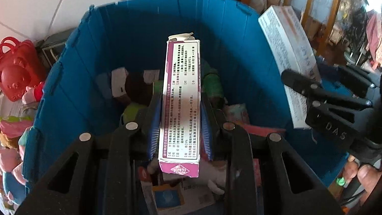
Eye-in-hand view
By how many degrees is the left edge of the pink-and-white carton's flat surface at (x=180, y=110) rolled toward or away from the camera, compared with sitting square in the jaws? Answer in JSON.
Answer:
{"direction": "away", "degrees": 9}
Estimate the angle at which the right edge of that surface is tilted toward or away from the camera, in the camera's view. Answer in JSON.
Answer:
{"direction": "toward", "degrees": 8}
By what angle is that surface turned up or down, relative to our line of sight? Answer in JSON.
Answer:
{"direction": "up", "degrees": 14}
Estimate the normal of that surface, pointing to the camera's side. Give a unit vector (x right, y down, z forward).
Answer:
[-0.07, -0.26, -0.96]
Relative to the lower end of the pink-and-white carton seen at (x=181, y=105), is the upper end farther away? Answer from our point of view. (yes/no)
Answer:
Yes
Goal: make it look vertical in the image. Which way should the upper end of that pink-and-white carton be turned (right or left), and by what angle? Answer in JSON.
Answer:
{"turn": "left", "degrees": 1}
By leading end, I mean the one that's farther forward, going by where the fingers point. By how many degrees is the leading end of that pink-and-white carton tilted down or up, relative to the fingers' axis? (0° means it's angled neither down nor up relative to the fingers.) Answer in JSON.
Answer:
{"direction": "up", "degrees": 40}
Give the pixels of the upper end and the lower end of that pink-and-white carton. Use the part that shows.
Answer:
(x=183, y=32) and (x=179, y=177)
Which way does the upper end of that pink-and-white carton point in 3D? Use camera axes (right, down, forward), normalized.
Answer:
[0.00, -0.97, 0.26]
